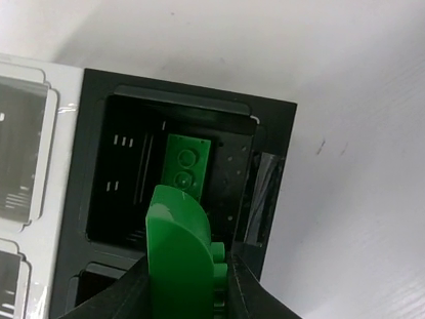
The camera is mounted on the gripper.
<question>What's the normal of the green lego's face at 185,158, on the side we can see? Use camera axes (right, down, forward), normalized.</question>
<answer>[-0.06, 0.02, -1.00]</answer>
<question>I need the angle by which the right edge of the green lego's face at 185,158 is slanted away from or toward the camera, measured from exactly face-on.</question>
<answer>7° toward</answer>
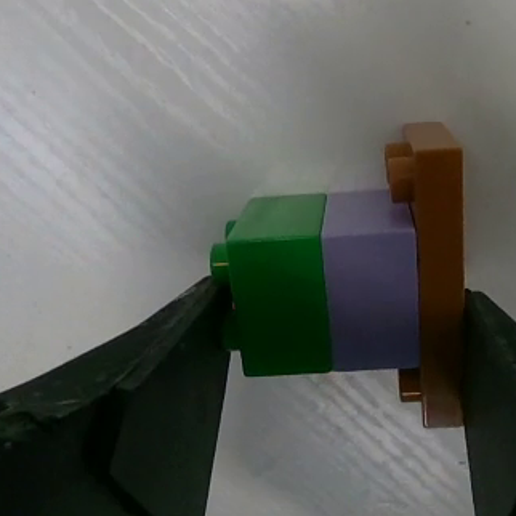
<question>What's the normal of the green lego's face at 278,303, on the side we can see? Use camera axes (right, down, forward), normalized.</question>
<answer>[-0.18, 0.32, -0.93]</answer>
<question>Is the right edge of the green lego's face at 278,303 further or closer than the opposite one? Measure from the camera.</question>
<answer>closer</answer>
